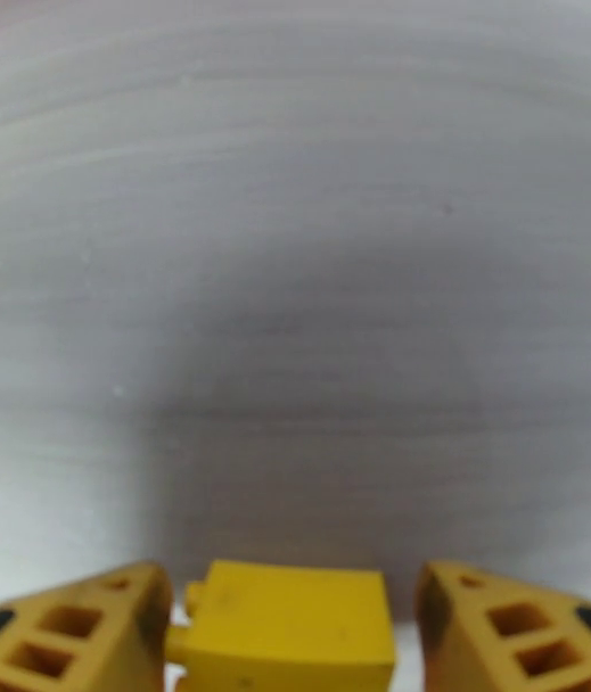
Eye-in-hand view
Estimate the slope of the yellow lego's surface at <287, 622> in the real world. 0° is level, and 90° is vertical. 89 deg
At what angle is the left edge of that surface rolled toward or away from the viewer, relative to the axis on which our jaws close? 4 deg toward
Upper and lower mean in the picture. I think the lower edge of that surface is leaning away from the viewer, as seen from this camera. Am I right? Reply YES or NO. NO
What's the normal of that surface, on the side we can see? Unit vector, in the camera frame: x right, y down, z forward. x=0.05, y=-0.99, z=-0.14
